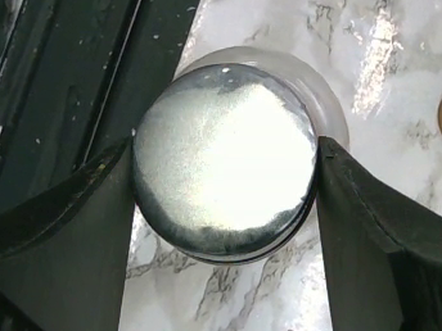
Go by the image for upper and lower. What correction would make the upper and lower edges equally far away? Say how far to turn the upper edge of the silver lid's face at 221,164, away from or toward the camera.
Turn it toward the camera by 8 degrees
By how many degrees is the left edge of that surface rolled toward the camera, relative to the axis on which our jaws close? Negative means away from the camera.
-3
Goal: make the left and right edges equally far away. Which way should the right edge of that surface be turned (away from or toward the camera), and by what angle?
Turn it away from the camera by 6 degrees
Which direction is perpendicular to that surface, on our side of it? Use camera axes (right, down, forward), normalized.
x=-0.11, y=-0.13, z=-0.99
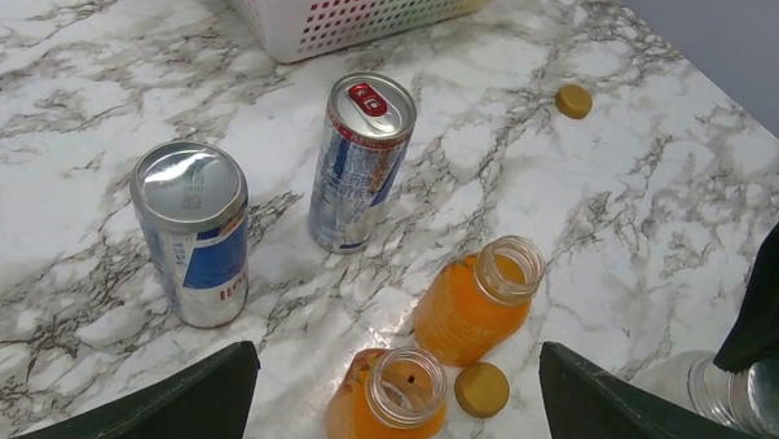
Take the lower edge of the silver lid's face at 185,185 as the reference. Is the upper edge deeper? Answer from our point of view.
Yes
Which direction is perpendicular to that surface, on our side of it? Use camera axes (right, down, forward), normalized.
x=0.25, y=-0.50, z=-0.83
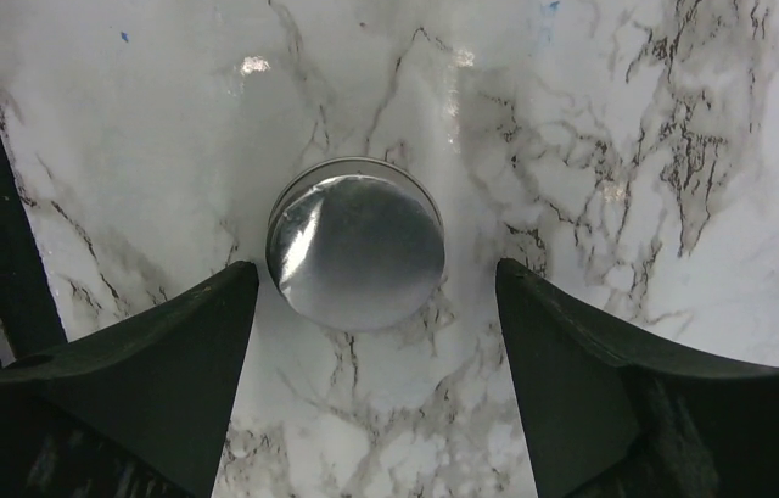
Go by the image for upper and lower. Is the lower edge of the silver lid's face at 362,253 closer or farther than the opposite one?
Farther
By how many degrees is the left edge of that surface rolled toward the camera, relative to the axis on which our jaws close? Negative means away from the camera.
3
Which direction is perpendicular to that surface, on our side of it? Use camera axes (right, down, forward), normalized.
x=0.04, y=0.44, z=-0.90
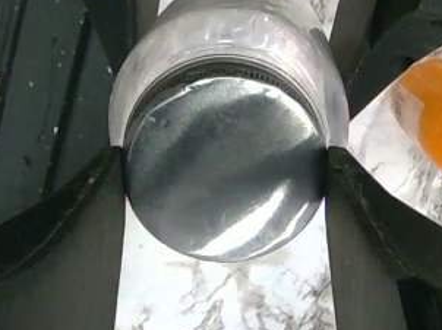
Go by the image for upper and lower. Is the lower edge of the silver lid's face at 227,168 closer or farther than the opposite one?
Farther
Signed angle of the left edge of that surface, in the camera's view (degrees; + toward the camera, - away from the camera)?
-1
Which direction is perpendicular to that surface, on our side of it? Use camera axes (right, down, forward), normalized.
x=-0.02, y=0.34, z=-0.94
